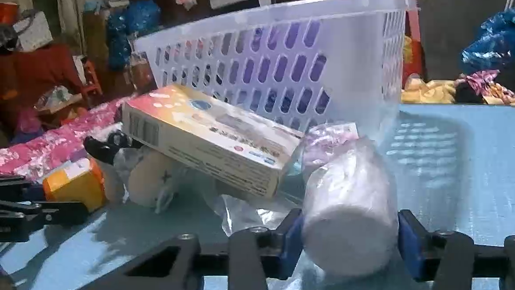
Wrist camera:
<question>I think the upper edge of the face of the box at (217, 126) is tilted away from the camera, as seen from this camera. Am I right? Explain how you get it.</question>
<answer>Normal (right, down, forward): x=0.21, y=-0.85, z=-0.48
Result: Yes.</answer>
